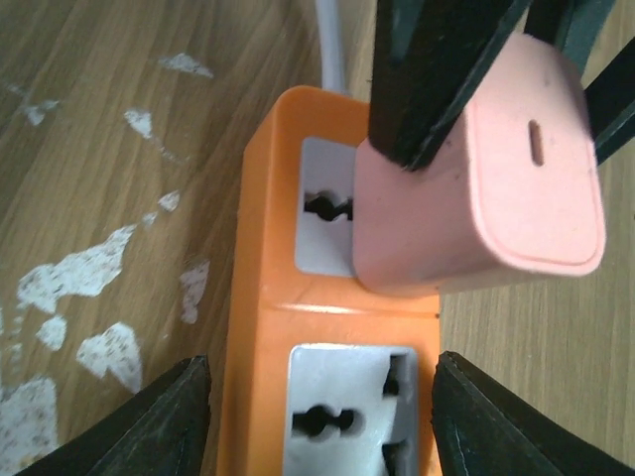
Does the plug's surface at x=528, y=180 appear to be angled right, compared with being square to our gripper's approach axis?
Yes.
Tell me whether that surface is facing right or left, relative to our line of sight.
Right.
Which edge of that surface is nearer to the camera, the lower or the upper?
Lower.
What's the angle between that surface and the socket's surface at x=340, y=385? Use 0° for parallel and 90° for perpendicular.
4 degrees.
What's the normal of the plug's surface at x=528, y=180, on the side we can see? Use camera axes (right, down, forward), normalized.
(0.31, -0.24, -0.92)
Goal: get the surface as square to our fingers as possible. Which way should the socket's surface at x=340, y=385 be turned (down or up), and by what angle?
Turn it down by 36 degrees.
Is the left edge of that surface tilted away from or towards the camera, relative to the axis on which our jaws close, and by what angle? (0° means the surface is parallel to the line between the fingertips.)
Towards by 21 degrees.
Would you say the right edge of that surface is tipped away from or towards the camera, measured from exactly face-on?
Away.
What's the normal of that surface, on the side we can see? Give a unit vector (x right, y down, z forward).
(0.35, -0.19, -0.92)
